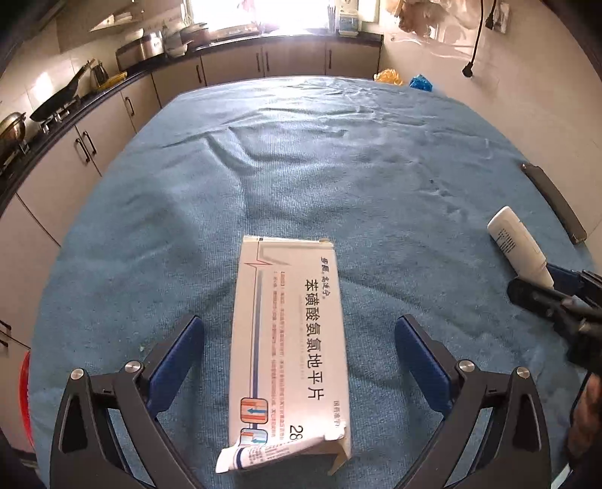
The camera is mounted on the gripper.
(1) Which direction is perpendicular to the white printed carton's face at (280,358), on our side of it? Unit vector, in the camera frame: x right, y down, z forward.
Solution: (0.04, -0.62, -0.78)
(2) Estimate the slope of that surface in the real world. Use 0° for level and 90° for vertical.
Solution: 3 degrees
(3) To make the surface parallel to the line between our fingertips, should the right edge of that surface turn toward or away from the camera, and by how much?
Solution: turn it toward the camera by 1 degree
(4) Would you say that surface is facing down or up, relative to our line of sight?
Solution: up
